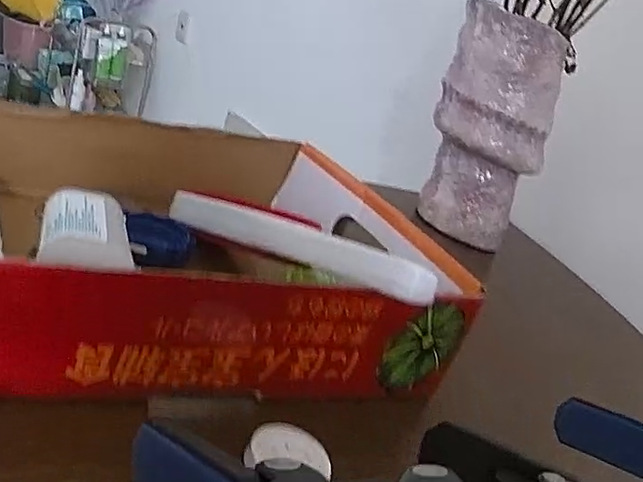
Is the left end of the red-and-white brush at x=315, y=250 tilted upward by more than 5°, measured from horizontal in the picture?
Yes

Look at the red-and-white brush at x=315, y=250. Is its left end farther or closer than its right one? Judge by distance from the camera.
Farther

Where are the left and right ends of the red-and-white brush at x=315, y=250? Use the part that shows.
x=171, y=203 and x=455, y=300

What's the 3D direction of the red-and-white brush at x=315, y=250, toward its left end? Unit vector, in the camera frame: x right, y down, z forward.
[-0.67, -0.20, 0.72]

